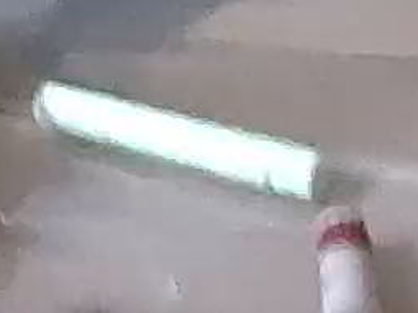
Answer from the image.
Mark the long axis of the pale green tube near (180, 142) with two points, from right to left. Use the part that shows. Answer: (328, 185) and (33, 99)
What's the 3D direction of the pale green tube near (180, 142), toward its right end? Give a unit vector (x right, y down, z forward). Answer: x=0.88, y=0.25, z=-0.40
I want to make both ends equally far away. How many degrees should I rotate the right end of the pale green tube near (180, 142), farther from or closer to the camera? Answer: turn it farther from the camera by 26 degrees
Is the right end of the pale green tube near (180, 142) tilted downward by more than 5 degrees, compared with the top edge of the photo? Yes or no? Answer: yes
